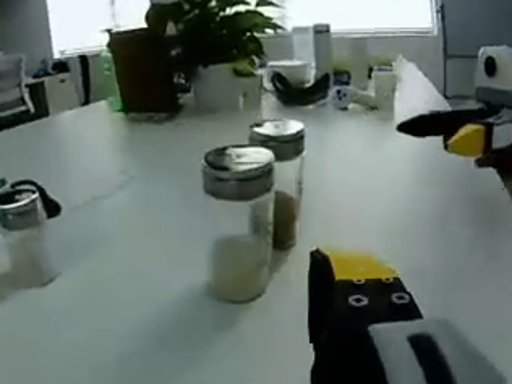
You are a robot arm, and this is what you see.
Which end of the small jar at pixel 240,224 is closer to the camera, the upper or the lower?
the upper end
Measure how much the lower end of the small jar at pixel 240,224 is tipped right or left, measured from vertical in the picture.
3° left
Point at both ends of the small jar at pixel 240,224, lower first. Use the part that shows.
234,302 and 242,145
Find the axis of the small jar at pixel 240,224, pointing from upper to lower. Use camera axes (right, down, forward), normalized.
x=-0.02, y=0.90, z=0.44
